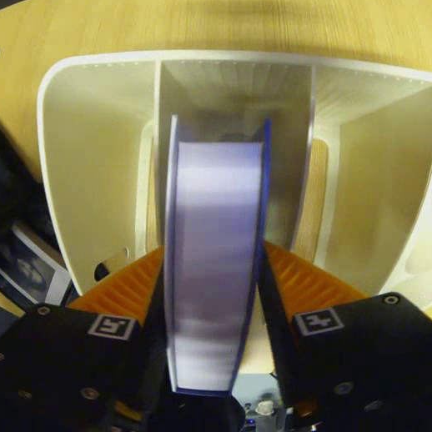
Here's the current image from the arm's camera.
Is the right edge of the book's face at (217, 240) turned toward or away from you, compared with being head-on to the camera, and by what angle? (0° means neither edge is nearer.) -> Away from me by 1°.
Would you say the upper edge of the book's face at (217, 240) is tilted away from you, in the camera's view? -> No.
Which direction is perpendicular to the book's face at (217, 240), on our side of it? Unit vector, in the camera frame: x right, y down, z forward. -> x=0.01, y=0.11, z=-0.99
